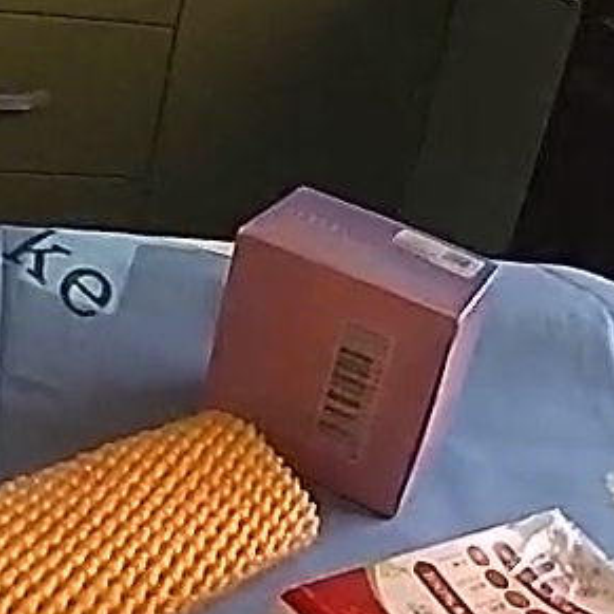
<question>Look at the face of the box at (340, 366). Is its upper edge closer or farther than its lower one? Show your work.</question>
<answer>Normal (right, down, forward): (-0.37, 0.33, -0.87)
Result: closer</answer>
